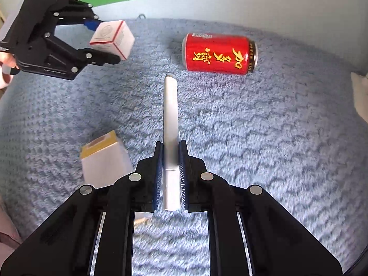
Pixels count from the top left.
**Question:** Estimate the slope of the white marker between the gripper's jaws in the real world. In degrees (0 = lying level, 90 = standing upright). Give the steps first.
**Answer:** Ends: lower (171, 210); upper (170, 74)
Axis, upper to lower (right, down, forward): (0.04, 0.96, -0.28)
Up: (-0.12, -0.37, -0.92)
Result: 5°

